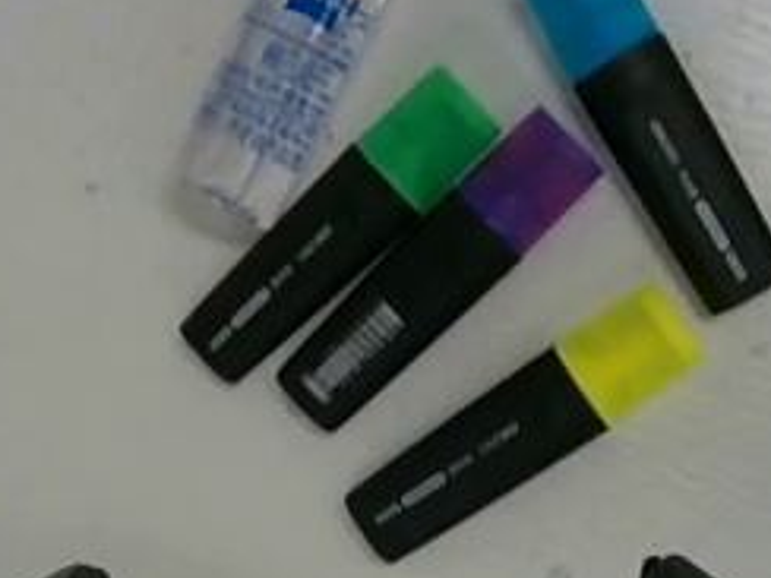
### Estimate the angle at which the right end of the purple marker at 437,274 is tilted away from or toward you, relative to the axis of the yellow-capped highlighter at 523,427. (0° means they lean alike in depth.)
2° away from me.

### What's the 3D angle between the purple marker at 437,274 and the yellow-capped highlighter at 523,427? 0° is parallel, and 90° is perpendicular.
9°.

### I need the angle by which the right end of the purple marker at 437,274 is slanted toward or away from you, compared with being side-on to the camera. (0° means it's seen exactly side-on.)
5° toward me.

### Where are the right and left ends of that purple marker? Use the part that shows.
576,136 and 301,408

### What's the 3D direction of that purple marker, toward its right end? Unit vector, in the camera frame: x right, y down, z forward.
x=0.71, y=-0.70, z=-0.13

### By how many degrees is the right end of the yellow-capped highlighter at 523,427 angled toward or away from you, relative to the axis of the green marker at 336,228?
1° toward me.

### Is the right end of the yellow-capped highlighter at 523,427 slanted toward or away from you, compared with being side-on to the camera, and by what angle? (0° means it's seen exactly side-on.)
8° toward me.

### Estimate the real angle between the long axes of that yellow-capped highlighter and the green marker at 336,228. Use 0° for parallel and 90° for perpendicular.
8°.

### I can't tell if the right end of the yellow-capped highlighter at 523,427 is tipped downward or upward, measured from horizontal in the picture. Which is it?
Upward.

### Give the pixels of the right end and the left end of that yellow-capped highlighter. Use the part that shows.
685,317 and 363,535

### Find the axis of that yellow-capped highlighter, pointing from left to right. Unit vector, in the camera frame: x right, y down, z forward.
x=0.80, y=-0.58, z=-0.16

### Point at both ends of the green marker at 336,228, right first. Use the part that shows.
472,97 and 203,358

